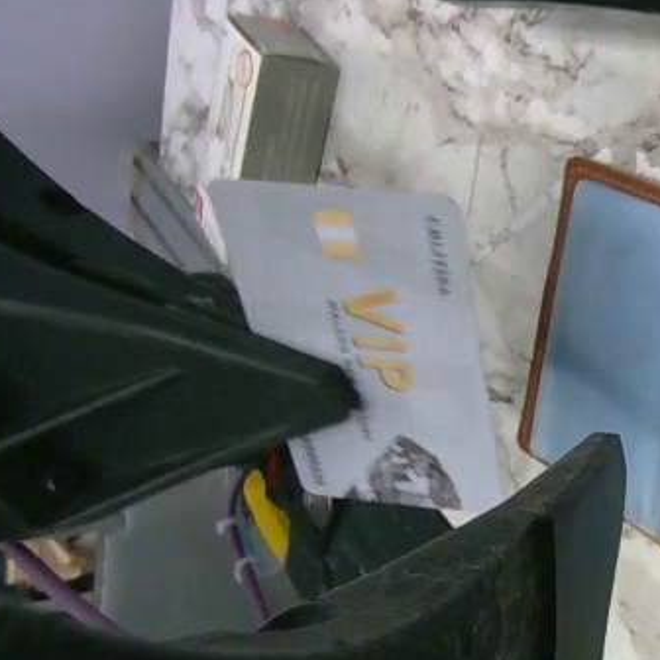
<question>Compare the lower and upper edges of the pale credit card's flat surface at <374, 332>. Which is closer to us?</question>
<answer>the upper edge</answer>
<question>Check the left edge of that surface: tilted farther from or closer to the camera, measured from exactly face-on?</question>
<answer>farther from the camera</answer>
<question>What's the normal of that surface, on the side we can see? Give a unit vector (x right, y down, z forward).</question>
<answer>(-0.48, 0.50, -0.72)</answer>
